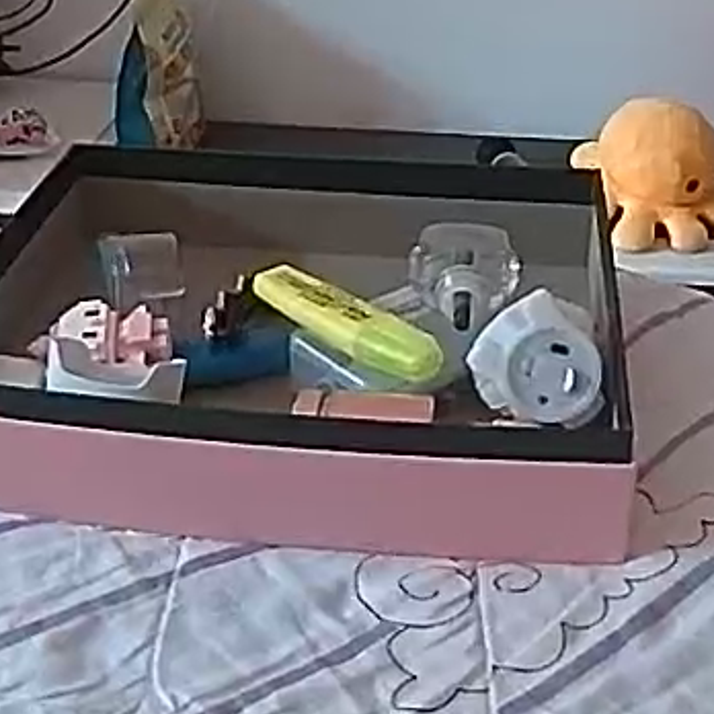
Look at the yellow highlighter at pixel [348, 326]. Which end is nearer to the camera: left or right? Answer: right
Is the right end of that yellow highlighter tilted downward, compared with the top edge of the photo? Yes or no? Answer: yes
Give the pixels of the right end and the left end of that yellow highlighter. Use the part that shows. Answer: [442, 376] and [255, 274]
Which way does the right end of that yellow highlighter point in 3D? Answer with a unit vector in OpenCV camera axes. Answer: x=0.66, y=0.38, z=-0.65
